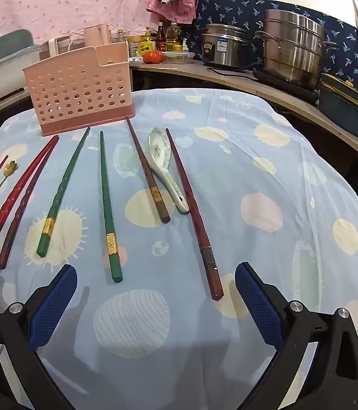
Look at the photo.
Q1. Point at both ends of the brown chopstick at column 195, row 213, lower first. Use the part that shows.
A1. column 218, row 300 and column 166, row 128

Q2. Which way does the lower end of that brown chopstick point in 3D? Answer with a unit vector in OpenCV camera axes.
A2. (0.18, 0.72, -0.67)

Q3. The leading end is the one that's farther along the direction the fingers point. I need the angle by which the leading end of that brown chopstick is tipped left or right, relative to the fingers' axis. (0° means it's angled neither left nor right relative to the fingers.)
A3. left by 7 degrees

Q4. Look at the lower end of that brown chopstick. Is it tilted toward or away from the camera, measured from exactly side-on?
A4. toward

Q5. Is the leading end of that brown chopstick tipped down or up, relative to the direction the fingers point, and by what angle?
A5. up by 34 degrees

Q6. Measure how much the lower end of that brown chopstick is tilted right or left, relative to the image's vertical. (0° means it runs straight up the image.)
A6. right by 17 degrees

